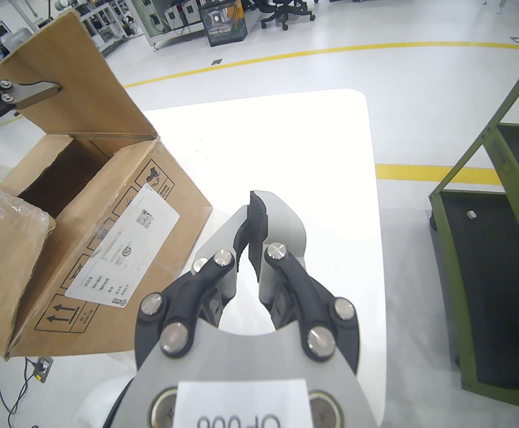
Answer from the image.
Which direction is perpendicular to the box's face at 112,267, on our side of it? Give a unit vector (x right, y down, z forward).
x=0.92, y=0.19, z=-0.36
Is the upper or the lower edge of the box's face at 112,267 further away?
Lower.
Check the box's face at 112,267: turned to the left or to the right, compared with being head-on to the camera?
Right.
